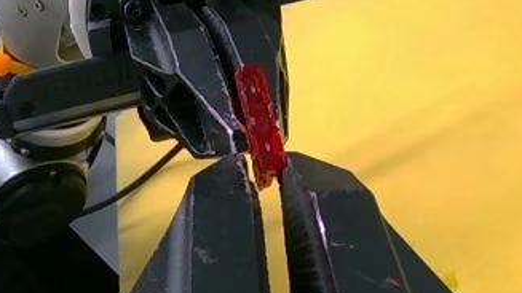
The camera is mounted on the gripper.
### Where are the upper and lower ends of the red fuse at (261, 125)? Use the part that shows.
(250, 65) and (273, 186)

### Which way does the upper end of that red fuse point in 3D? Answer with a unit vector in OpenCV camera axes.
x=-0.16, y=-0.83, z=0.53

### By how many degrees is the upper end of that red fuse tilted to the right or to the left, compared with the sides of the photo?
To the left by 11 deg.

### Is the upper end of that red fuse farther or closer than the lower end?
Farther.

